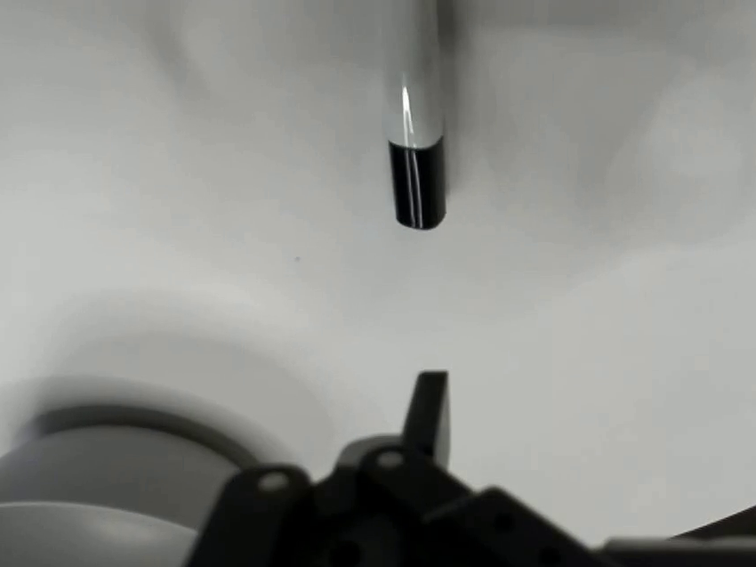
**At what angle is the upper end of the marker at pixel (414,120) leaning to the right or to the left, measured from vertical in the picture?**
left by 4°

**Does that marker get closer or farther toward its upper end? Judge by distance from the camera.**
closer

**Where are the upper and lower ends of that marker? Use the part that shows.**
(406,0) and (422,229)

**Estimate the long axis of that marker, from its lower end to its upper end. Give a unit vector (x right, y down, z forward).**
(-0.09, -0.88, -0.47)

